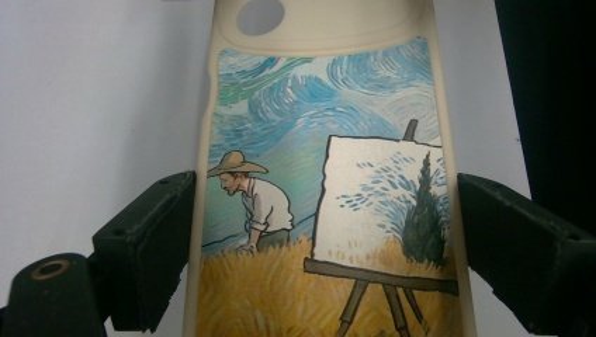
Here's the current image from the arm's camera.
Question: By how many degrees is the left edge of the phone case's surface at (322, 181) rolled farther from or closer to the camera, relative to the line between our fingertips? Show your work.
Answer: Normal (right, down, forward): x=-0.05, y=-0.28, z=-0.96
Line between the fingertips: x=1.00, y=0.00, z=0.00
Result: 3° farther

